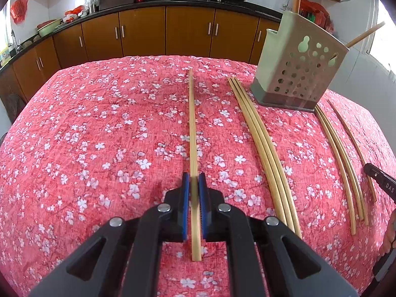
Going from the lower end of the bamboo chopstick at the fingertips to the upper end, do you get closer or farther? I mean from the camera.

Farther

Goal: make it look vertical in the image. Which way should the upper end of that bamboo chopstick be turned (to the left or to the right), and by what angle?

Turn it 2 degrees right

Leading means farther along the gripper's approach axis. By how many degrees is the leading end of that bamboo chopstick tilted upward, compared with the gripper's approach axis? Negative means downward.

35

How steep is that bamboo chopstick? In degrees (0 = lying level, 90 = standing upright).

1 degree

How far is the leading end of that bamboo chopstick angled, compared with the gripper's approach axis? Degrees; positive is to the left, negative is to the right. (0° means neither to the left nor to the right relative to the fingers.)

2

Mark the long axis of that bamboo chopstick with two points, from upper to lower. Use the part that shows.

column 190, row 68 and column 197, row 261

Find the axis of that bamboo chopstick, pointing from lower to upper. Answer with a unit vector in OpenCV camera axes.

[-0.05, -0.80, 0.60]

